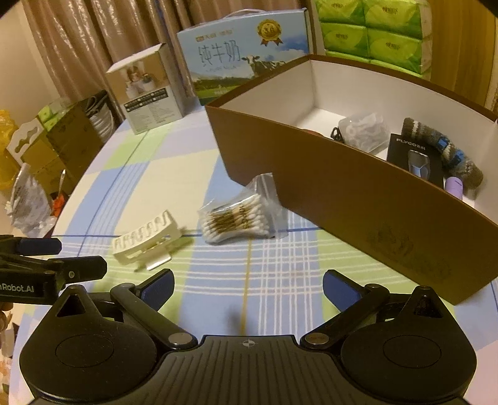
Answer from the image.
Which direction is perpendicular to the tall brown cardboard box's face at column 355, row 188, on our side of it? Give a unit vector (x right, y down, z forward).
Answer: (-0.66, 0.65, -0.38)
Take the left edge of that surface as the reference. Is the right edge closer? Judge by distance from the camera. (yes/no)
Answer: Yes.
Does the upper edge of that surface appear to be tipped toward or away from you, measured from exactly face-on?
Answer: Toward me.
